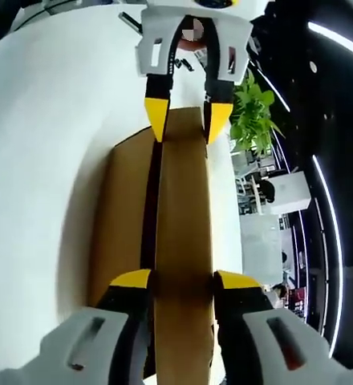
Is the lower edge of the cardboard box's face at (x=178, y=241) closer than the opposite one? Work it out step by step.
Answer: Normal (right, down, forward): [-0.14, -0.49, -0.86]
Result: Yes
